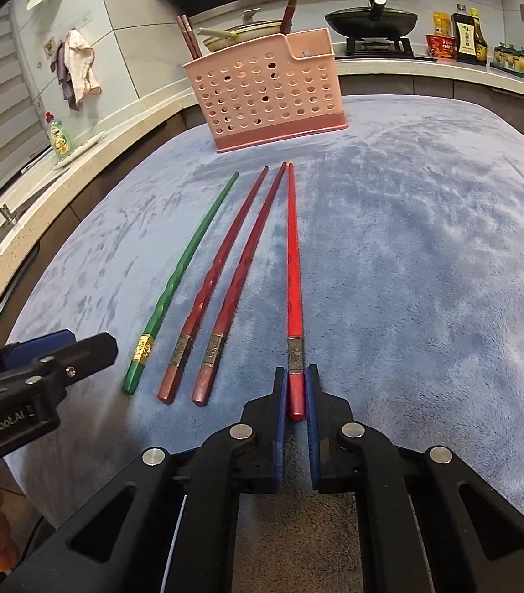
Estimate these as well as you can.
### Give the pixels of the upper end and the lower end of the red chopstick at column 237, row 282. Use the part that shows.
column 285, row 162 and column 198, row 405

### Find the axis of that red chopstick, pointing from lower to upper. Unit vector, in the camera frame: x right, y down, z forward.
(0.22, -0.78, 0.59)

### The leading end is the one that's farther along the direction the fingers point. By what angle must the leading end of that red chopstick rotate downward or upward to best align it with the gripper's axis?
Turn it downward by 39°.

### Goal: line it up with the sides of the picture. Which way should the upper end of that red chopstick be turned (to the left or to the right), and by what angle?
Turn it to the left by 20°.

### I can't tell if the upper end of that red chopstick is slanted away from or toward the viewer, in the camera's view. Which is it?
Away from the viewer.

